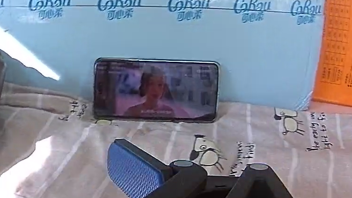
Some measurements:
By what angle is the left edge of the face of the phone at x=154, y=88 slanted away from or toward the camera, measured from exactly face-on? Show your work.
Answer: Normal (right, down, forward): (0.14, 0.06, -0.99)
Result: toward the camera by 5°
